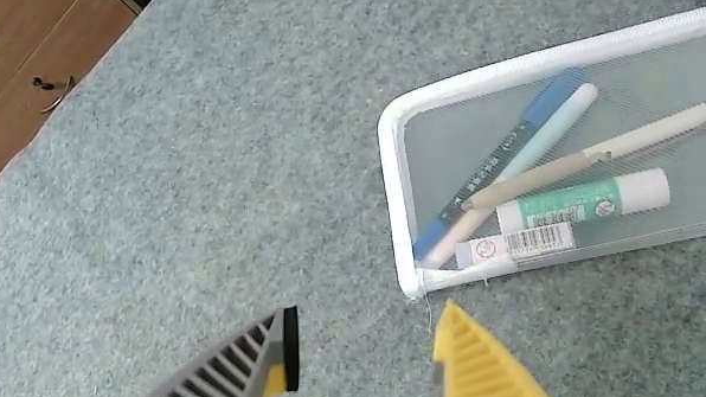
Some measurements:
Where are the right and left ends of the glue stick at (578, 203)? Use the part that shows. (669, 186) and (498, 219)
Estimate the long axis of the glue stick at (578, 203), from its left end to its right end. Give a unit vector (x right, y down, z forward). x=0.96, y=-0.21, z=-0.19
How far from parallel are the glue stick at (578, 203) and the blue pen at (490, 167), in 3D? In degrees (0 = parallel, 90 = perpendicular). 40°
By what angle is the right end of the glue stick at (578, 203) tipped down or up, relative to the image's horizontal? up by 11°
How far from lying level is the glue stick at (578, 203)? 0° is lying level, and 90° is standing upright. 4°
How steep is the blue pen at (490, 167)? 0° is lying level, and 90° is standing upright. 1°
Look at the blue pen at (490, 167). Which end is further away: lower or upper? the upper end
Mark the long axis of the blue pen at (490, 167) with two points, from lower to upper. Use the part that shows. (413, 256) and (578, 66)
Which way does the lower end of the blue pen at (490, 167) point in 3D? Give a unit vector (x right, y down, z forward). x=-0.65, y=0.76, z=-0.07
